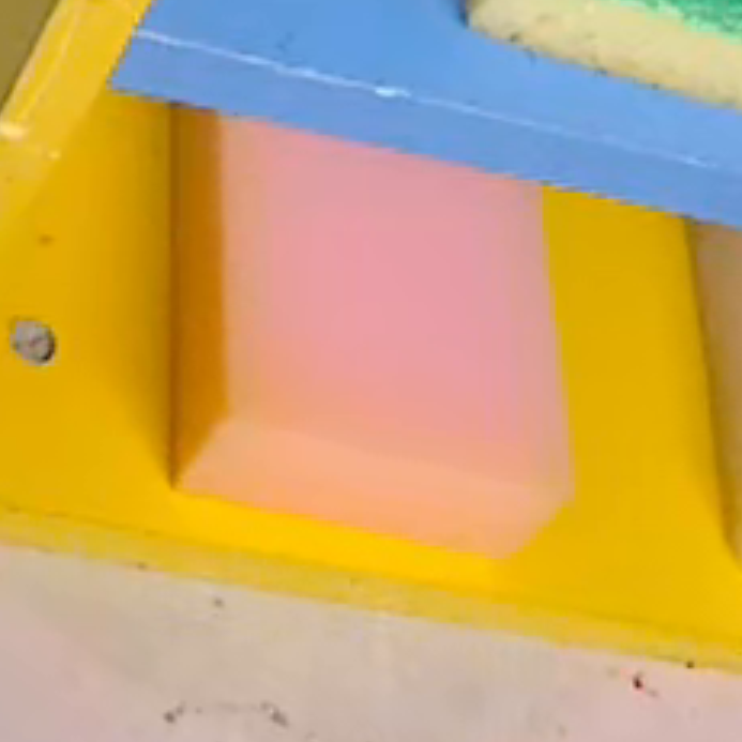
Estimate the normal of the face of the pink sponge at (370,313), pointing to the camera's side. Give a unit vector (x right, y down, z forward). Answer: x=0.40, y=-0.46, z=-0.79
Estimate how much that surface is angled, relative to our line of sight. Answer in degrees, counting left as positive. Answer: -27
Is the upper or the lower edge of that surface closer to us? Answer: Lower
